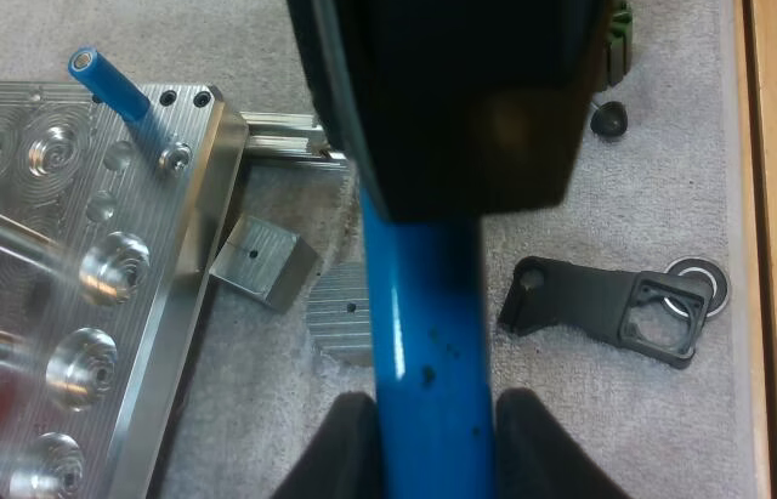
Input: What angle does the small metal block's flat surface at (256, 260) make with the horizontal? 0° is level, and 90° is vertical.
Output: 1°.
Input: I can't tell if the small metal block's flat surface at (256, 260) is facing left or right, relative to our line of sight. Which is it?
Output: Left.
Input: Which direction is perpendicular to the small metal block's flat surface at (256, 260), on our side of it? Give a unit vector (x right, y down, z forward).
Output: x=-0.27, y=-0.32, z=-0.91
